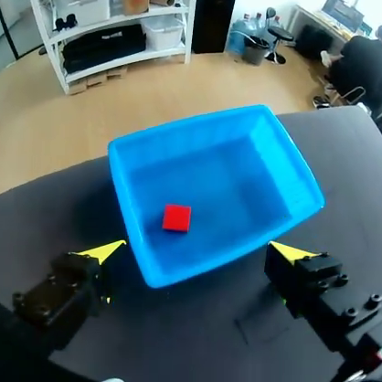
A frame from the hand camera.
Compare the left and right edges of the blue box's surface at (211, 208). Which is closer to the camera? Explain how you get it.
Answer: Normal (right, down, forward): [0.07, -0.33, -0.94]
Result: Left.
